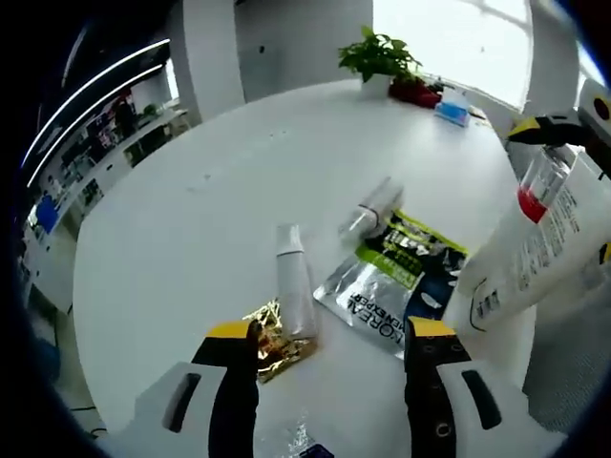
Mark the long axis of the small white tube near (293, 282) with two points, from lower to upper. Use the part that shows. (301, 339) and (287, 224)
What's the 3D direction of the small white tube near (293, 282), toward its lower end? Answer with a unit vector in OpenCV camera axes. x=0.12, y=0.71, z=-0.70
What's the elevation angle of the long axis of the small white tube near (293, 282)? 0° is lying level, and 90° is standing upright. 2 degrees
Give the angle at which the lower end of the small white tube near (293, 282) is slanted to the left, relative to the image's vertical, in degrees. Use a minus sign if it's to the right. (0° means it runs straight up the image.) -7
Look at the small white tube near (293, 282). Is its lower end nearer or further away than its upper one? nearer
